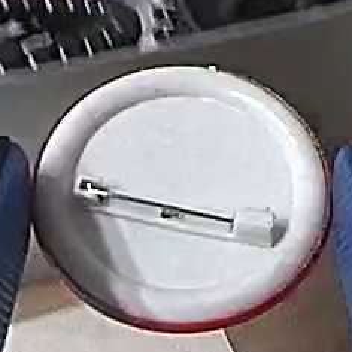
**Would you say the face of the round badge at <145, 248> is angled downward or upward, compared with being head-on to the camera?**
upward

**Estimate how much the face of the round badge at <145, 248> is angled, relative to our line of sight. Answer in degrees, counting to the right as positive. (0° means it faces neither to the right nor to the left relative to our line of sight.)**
-3

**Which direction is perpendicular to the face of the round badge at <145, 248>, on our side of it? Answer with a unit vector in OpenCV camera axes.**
x=-0.01, y=-0.40, z=-0.92

